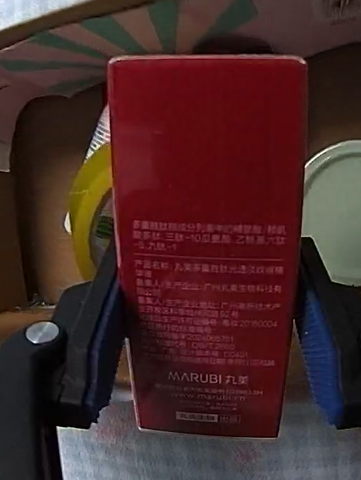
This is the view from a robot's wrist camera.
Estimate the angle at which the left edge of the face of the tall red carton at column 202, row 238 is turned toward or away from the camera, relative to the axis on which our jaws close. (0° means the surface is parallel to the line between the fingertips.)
6° away from the camera
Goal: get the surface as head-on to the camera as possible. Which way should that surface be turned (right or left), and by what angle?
turn it 6° right
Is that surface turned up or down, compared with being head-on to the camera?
down
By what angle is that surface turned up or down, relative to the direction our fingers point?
6° up
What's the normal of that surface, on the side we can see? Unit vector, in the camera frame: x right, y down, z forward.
x=-0.15, y=0.37, z=-0.91
